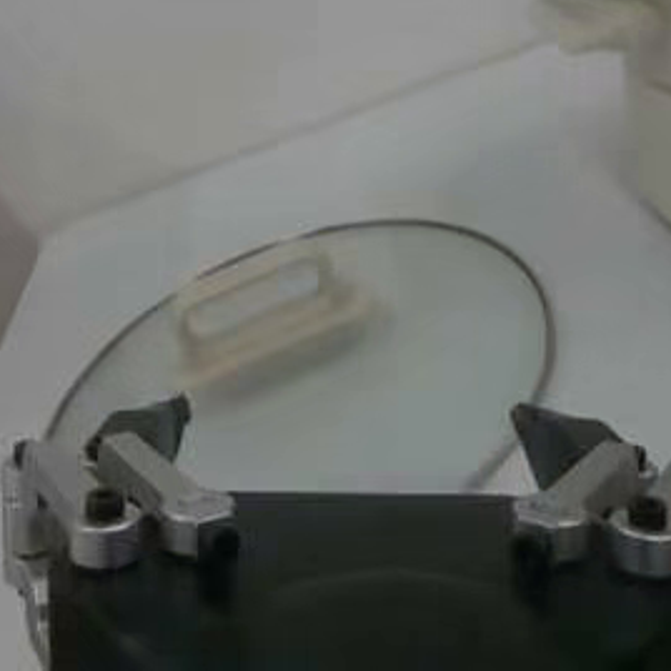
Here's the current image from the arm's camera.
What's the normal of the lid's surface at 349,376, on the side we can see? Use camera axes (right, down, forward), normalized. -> (-0.31, -0.75, -0.59)
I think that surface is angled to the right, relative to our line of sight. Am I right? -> no
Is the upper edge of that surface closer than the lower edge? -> no
